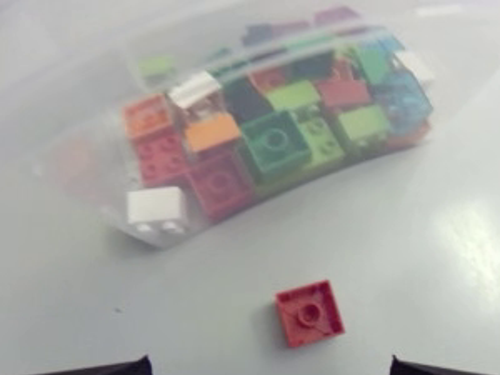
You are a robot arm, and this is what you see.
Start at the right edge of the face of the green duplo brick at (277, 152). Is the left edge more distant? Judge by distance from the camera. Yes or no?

no

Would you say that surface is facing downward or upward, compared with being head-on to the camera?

down

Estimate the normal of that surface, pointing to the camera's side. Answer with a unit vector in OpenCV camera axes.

x=0.38, y=0.86, z=-0.33

